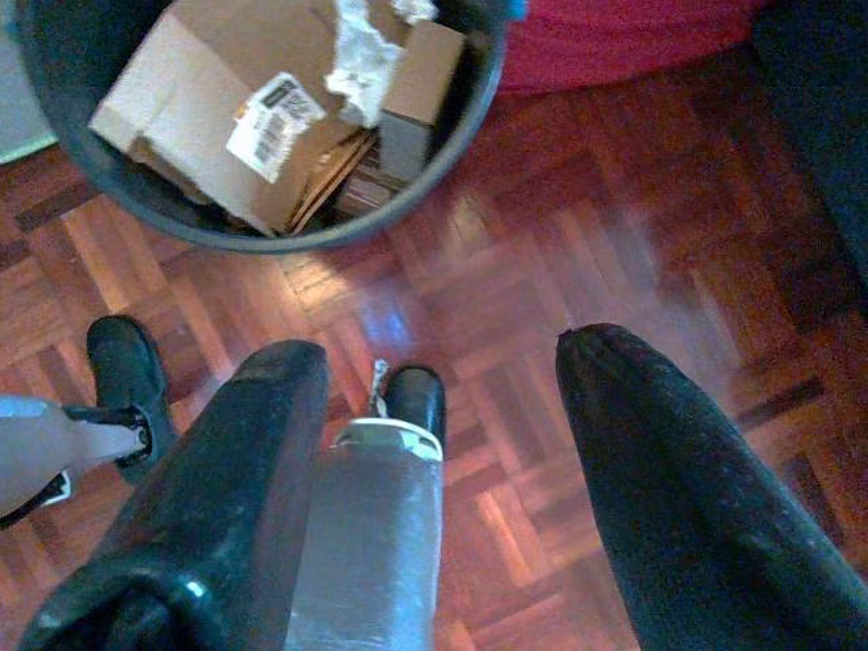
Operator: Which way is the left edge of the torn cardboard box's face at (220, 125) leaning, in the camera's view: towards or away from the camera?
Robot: Towards
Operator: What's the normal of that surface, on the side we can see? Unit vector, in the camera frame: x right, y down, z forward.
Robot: [0.80, -0.06, -0.59]
